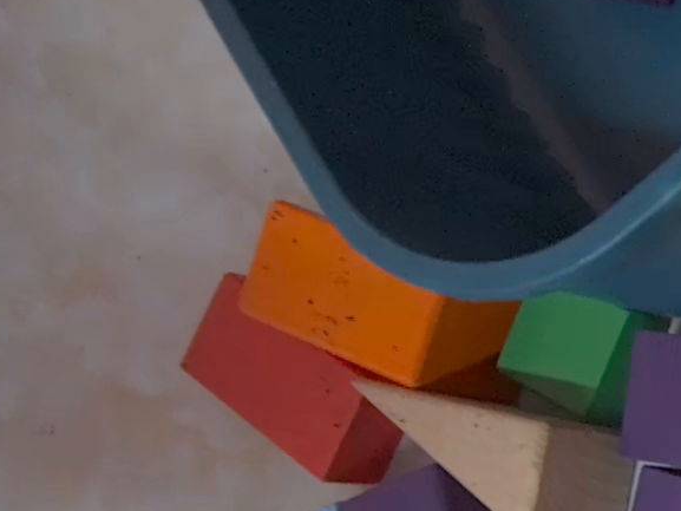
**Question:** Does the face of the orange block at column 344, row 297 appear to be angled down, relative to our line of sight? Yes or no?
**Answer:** no

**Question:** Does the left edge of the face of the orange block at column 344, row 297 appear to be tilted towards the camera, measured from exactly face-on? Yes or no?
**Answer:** no

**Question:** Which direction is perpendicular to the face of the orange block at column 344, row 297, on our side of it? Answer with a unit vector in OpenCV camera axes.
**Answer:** (-0.79, -0.22, -0.57)

